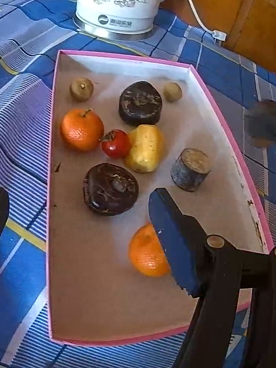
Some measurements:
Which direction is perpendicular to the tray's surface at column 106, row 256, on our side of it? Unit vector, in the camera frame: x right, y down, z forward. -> [0.29, -0.49, -0.82]
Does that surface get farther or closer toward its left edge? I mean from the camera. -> Closer
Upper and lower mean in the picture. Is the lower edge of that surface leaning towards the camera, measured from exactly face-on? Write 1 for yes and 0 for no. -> 1
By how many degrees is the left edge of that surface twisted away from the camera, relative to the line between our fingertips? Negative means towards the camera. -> -5
